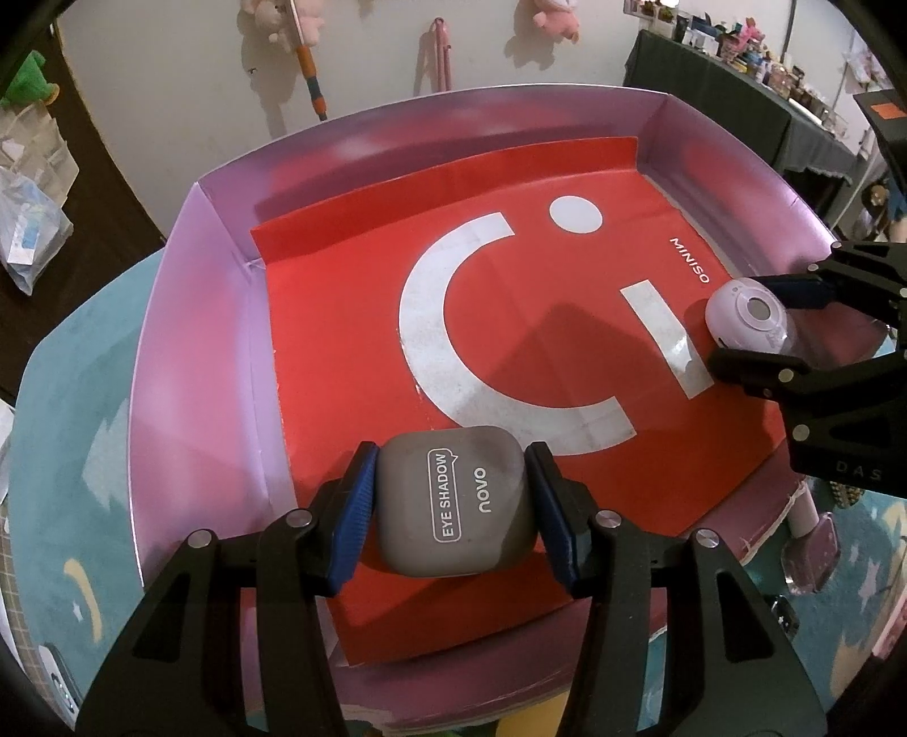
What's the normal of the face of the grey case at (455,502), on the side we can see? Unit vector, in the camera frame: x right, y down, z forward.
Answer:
[0.01, -0.55, -0.83]
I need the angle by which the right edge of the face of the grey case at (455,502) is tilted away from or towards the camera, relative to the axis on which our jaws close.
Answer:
1° towards.
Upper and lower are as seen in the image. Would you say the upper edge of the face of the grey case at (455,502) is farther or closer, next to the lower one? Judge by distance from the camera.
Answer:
Farther.
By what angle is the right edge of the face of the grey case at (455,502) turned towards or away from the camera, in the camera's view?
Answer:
1° away.
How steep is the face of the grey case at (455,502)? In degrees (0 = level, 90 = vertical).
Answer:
7°.
